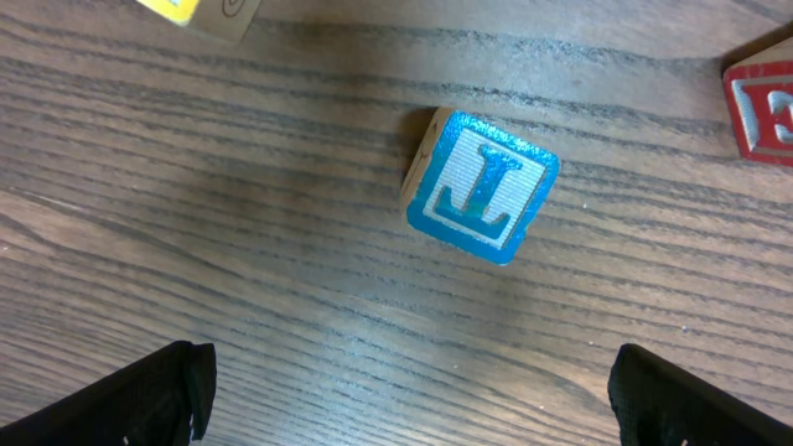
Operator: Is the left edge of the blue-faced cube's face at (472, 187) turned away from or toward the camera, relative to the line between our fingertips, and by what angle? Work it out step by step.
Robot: Normal (right, down, forward): [0.00, 0.27, -0.96]
Line between the fingertips: [1.00, 0.01, 0.00]
Result: 0 deg
